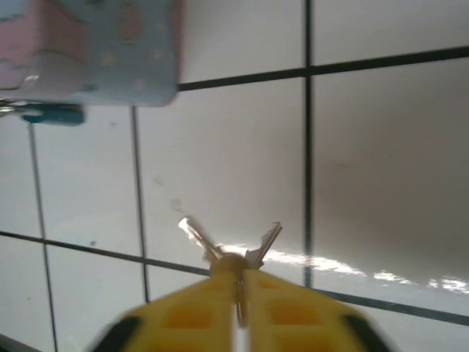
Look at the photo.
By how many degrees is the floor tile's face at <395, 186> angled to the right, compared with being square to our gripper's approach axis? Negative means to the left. -25
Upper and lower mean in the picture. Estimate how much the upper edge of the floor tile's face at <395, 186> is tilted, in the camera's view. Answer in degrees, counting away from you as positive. -8
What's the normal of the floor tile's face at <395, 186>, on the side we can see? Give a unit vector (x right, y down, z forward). [-0.42, 0.11, -0.90]
